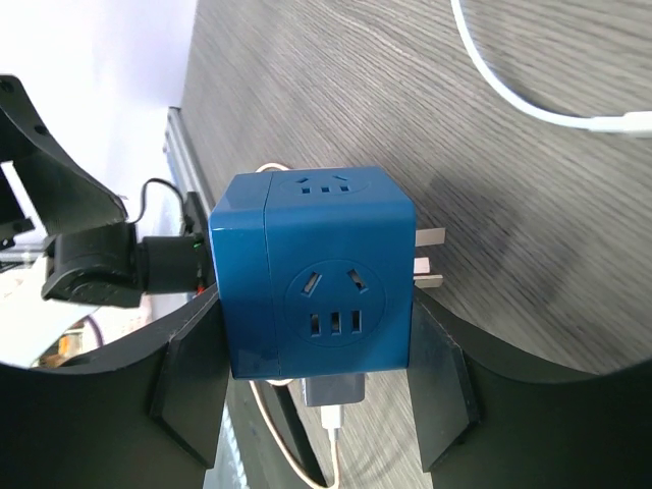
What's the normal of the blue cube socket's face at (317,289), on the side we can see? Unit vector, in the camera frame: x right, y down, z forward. (0.07, 0.31, -0.95)
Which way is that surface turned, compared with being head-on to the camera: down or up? down
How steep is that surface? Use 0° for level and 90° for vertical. 63 deg
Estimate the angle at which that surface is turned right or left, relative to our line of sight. 3 deg right
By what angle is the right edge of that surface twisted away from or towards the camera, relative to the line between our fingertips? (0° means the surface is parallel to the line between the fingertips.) 4 deg away from the camera
